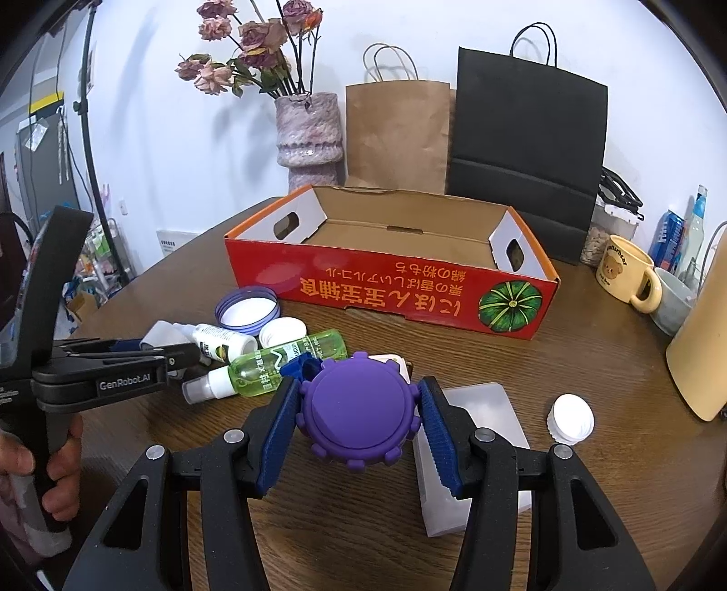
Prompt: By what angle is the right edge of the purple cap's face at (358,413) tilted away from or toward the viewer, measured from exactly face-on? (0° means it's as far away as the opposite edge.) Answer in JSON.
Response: {"direction": "toward", "degrees": 3}

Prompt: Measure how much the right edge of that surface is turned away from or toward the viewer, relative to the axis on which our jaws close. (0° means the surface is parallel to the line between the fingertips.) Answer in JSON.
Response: {"direction": "toward", "degrees": 3}

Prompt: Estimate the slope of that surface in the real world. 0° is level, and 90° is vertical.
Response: 15°

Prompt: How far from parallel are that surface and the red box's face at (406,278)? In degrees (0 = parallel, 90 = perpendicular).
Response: 78°

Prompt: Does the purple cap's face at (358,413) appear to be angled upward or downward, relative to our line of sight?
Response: Up

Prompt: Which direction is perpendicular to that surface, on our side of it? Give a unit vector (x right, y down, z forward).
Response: [-0.04, -0.63, -0.78]

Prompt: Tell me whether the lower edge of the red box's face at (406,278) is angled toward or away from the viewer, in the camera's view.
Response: Away

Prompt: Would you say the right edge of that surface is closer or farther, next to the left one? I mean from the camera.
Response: Closer

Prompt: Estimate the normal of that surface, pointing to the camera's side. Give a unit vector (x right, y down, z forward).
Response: [-0.25, 0.60, -0.76]

